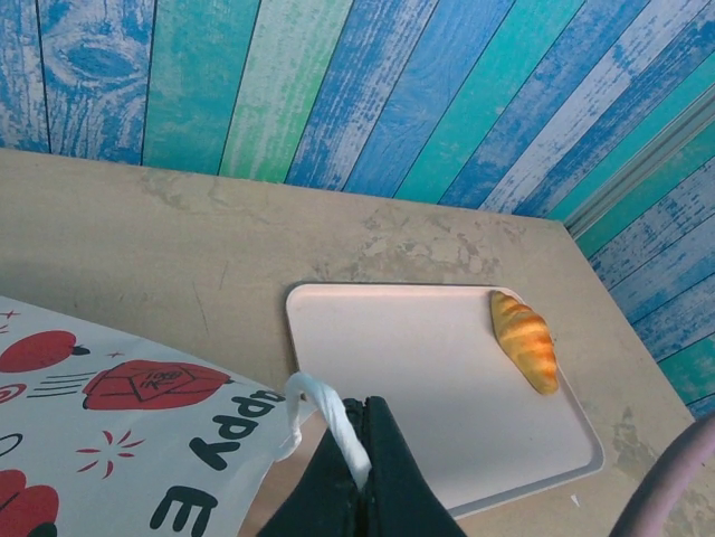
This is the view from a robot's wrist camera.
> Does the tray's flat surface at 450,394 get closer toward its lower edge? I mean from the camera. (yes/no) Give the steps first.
Normal (right, down, forward): [0.41, -0.60, -0.69]
Result: Yes
